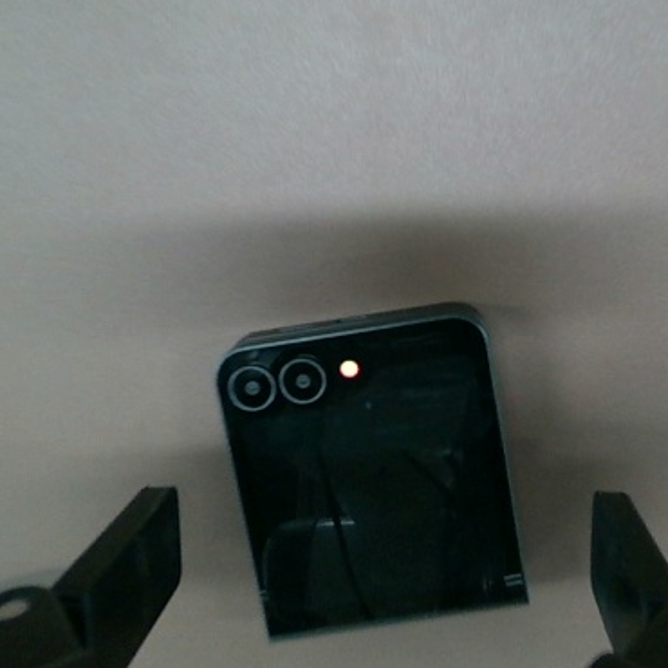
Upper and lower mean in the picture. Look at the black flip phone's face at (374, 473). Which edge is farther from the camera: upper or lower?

lower

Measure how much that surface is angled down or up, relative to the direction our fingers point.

down by 3 degrees

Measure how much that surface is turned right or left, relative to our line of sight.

left by 5 degrees

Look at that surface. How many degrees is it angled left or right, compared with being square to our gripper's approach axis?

0 degrees

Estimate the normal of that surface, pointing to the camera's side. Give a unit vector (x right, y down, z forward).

[-0.13, 0.26, -0.96]

